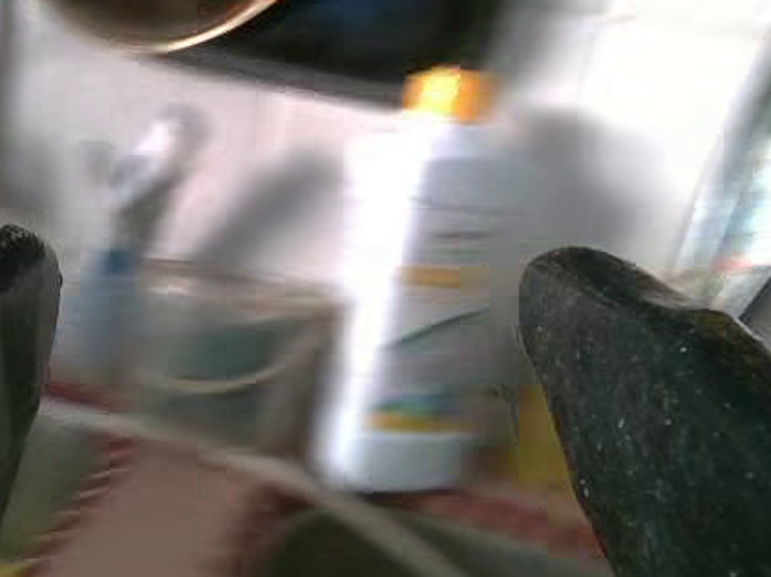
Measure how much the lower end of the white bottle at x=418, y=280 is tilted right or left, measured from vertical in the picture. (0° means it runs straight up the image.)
left by 7°
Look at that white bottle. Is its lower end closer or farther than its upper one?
farther
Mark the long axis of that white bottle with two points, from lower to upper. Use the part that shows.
x=391, y=496 and x=443, y=67
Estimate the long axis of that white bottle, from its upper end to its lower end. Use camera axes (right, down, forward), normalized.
(-0.12, 0.97, 0.19)
